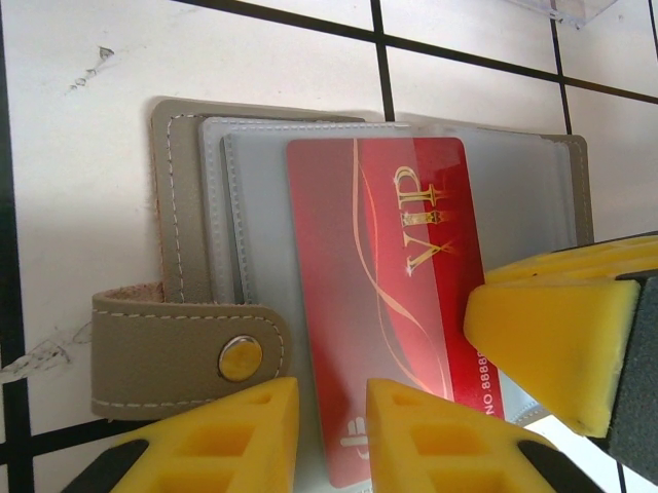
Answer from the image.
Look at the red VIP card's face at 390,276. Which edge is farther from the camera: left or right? Right
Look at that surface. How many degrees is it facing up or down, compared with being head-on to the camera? Up by 1 degree
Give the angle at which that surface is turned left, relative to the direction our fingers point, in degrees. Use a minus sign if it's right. -23
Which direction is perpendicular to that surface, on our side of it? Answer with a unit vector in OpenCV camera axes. x=0.34, y=-0.09, z=-0.93
